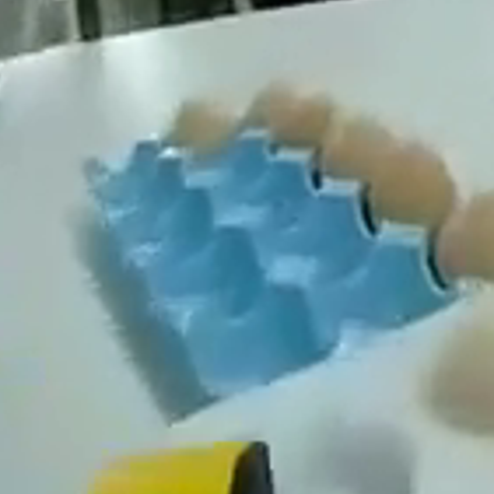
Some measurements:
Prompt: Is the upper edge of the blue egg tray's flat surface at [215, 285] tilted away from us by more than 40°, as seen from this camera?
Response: Yes

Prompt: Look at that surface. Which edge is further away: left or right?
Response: Left

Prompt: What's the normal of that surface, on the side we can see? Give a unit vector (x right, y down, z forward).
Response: [-0.17, -0.85, -0.49]

